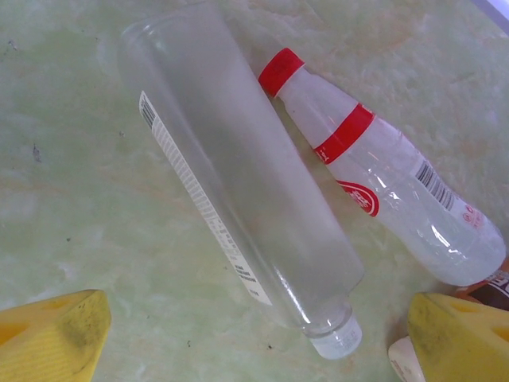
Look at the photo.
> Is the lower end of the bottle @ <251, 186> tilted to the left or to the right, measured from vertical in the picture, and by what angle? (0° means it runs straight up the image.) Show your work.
Ends: lower <347, 354>; upper <152, 13>
Result: 30° to the right
